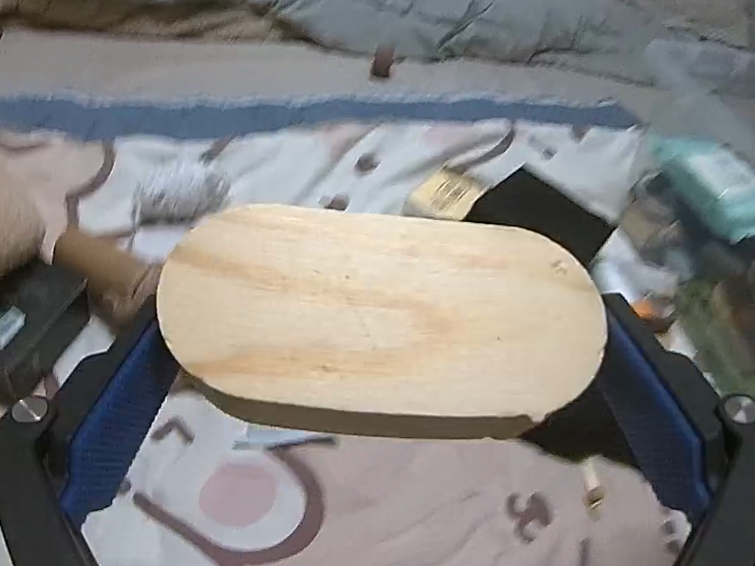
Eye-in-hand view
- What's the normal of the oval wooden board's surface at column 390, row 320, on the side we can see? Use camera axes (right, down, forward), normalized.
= x=0.06, y=-0.44, z=-0.90
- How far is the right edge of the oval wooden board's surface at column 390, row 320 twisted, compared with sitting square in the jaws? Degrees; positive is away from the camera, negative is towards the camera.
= 3
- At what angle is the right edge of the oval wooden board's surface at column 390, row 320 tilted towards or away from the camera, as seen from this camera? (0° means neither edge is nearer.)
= 5° away
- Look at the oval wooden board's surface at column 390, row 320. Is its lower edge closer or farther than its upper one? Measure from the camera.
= closer
